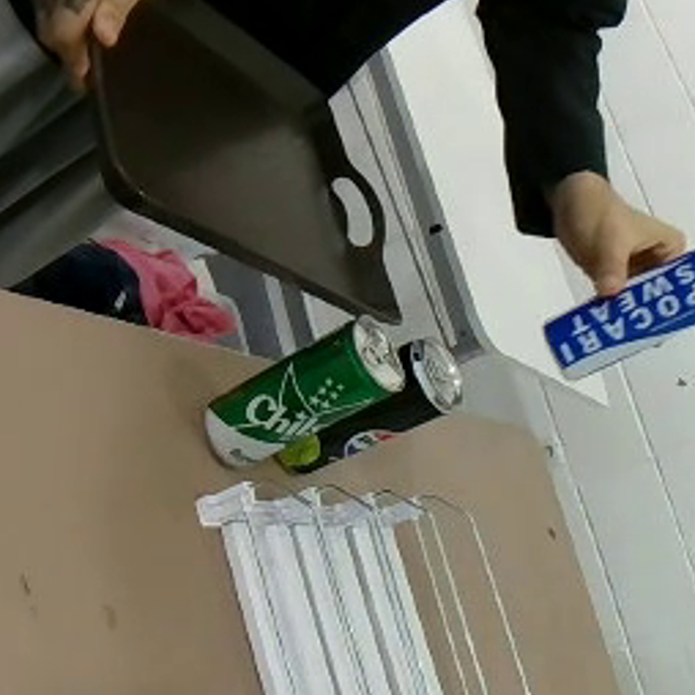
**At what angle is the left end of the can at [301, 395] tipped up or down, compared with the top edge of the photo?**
29° down

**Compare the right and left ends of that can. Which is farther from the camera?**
The left end

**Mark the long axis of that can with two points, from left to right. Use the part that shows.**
[212, 445] and [392, 345]

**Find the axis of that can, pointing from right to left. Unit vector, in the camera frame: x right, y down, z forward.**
x=-0.79, y=0.44, z=0.42

